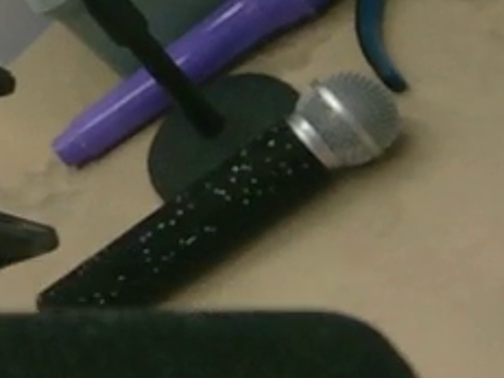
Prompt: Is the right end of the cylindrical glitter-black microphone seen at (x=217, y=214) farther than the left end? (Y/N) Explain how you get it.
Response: Ends: right (x=394, y=98); left (x=51, y=322)
Axis, left to right (right, down, forward): (0.81, -0.58, -0.12)
Result: N

